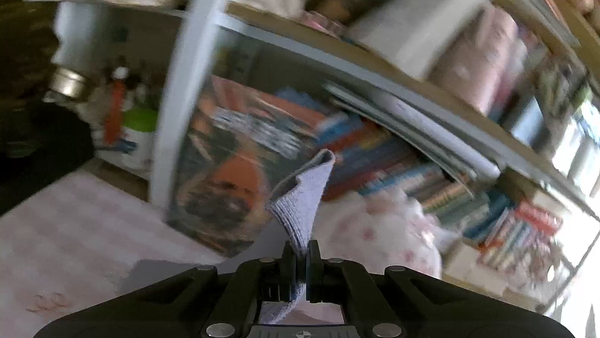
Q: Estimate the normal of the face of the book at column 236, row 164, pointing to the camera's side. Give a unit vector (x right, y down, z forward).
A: [-0.17, 0.04, -0.98]
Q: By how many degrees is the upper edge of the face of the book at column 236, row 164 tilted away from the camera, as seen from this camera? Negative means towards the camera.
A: -2
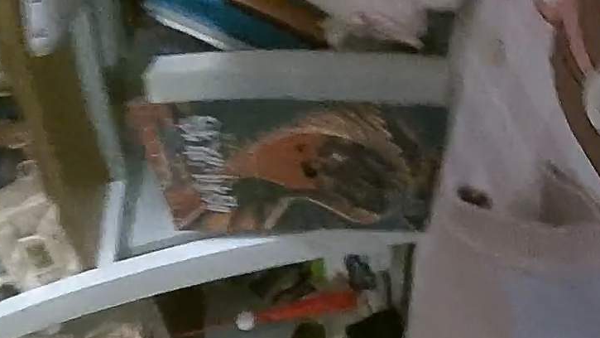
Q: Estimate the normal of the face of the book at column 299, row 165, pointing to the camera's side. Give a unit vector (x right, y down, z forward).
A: [-0.13, 0.79, -0.60]
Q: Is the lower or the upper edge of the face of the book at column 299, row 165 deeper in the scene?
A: lower
